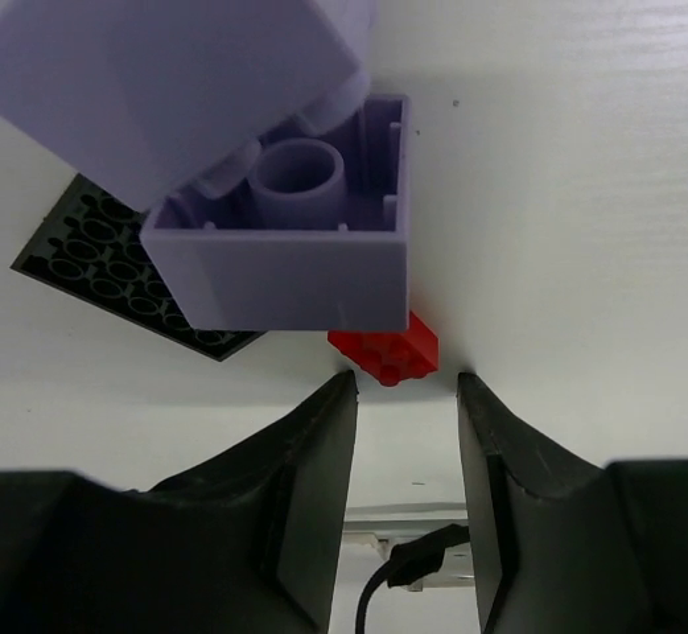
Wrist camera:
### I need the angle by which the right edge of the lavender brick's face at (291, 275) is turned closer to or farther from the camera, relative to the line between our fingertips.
Closer by 1 degree.

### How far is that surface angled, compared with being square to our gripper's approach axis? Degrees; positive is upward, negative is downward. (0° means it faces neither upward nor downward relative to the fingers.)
-2

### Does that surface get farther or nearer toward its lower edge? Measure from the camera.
Farther.

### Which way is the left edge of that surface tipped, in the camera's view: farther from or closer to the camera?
Farther.

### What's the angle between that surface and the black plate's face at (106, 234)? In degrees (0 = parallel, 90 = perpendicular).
1 degree.

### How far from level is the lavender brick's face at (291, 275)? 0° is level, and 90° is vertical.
1 degree.

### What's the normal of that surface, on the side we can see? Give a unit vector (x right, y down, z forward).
(-0.10, 0.78, -0.61)

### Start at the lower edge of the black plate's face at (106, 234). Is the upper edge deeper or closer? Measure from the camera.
Closer.

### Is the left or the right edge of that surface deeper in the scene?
Left.

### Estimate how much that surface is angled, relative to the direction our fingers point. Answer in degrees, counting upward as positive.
-3

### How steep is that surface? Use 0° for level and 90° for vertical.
1 degree.

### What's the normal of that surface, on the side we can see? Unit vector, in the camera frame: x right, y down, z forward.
(-0.09, 0.80, -0.60)

